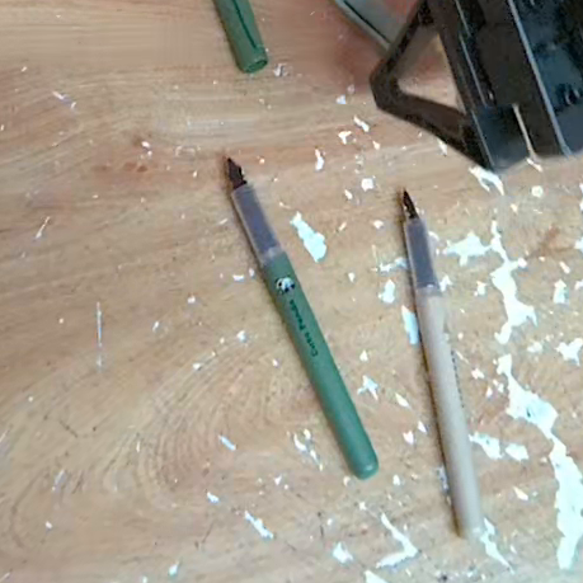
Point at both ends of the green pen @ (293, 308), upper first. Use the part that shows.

(225, 159) and (370, 475)

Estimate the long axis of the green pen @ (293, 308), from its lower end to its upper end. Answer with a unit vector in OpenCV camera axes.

x=-0.46, y=-0.88, z=0.11

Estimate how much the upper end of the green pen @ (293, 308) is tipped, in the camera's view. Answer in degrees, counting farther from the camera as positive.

6

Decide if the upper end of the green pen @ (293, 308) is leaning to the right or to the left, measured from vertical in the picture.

Left

